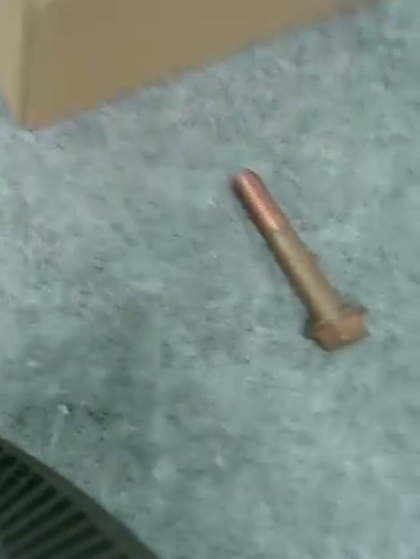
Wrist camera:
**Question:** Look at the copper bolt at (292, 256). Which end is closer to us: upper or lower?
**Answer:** lower

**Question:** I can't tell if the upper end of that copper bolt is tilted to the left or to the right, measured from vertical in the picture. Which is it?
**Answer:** left

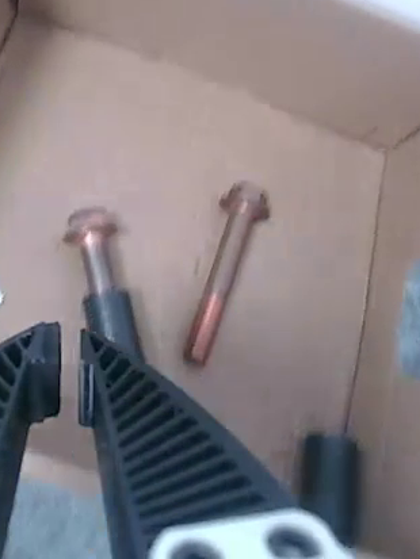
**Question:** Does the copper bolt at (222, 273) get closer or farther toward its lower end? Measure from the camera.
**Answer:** closer

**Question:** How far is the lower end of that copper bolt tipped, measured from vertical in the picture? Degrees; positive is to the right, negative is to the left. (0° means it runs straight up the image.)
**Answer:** -19

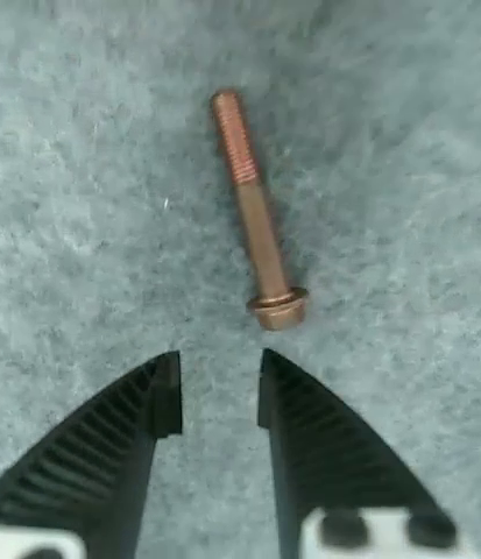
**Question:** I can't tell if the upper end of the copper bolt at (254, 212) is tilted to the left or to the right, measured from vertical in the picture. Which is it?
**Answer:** left

